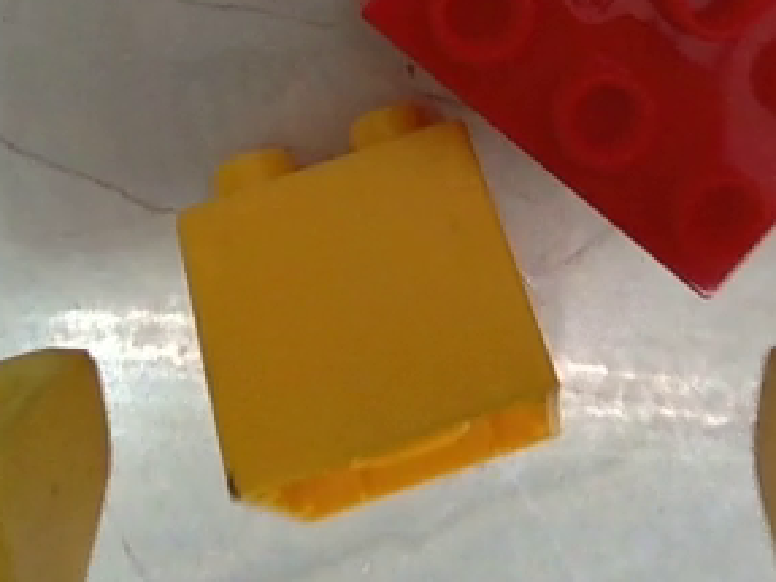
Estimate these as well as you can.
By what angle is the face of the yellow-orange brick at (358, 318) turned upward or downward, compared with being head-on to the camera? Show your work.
Normal (right, down, forward): [-0.15, -0.26, -0.95]
Result: Up by 14°.

